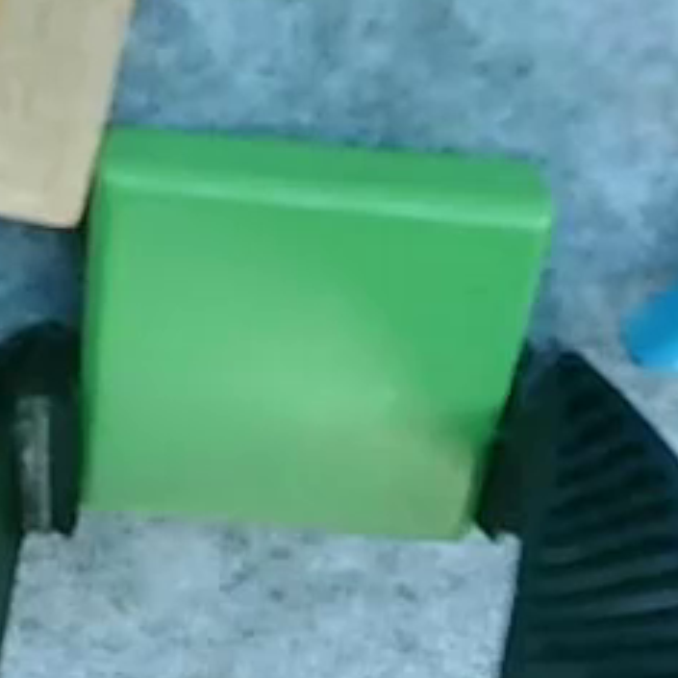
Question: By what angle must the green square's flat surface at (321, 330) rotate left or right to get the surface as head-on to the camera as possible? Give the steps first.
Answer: Normal (right, down, forward): x=0.06, y=0.64, z=-0.77
Result: turn it 4° left

